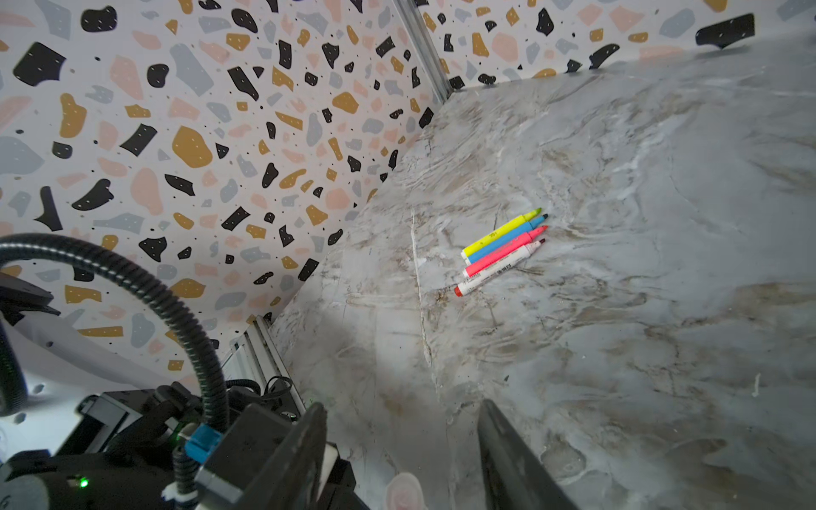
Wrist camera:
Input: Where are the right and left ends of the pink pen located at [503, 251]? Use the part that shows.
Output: [547, 226] and [464, 274]
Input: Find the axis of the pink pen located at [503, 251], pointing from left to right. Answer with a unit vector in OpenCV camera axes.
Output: x=0.84, y=-0.50, z=-0.22
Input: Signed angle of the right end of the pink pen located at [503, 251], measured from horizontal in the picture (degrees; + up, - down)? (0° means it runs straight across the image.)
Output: 30
